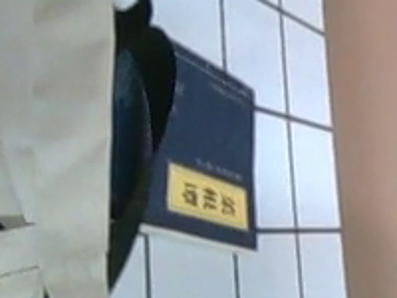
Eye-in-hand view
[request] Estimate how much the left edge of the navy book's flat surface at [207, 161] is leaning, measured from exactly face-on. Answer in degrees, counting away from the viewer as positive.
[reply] -60
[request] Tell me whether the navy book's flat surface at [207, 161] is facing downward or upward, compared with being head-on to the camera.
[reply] upward
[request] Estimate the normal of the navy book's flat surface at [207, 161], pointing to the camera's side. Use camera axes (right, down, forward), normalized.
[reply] (0.85, -0.16, -0.50)
